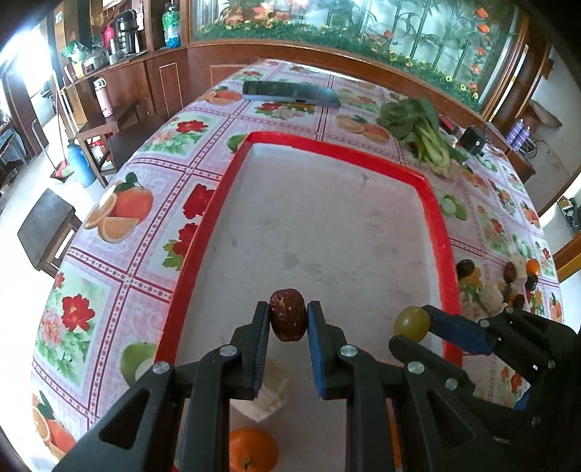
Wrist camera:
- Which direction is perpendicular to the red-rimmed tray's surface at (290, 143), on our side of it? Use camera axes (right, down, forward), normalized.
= (0.11, -0.50, -0.86)
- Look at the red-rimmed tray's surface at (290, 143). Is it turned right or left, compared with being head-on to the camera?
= right
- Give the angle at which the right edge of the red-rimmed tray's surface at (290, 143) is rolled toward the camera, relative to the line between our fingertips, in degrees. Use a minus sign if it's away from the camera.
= -5
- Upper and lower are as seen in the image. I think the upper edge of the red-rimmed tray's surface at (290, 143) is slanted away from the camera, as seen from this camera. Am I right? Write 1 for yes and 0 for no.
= 1
